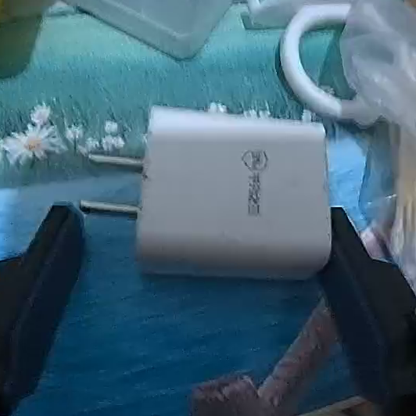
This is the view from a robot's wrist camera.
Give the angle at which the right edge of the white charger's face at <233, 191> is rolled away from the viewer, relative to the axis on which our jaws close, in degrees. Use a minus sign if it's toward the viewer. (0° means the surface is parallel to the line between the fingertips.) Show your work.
Normal (right, down, forward): x=0.05, y=-0.35, z=-0.94
Line between the fingertips: x=1.00, y=0.00, z=0.04
Result: 1
